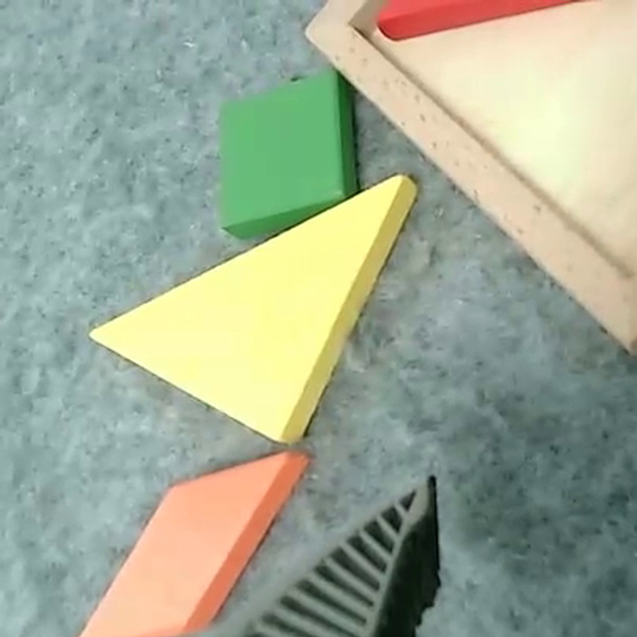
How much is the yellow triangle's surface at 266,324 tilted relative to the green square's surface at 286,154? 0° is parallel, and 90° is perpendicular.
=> 1°.
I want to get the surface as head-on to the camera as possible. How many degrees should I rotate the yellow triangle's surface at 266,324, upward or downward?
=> Turn it 17° down.
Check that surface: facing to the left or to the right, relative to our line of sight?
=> Left.
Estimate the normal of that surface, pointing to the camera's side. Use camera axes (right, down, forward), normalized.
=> x=-0.54, y=-0.25, z=-0.80
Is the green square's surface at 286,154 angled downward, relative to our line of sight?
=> No.
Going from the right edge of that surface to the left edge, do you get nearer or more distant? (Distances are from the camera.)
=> More distant.
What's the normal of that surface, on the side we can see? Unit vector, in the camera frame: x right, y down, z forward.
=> x=-0.54, y=-0.26, z=-0.80
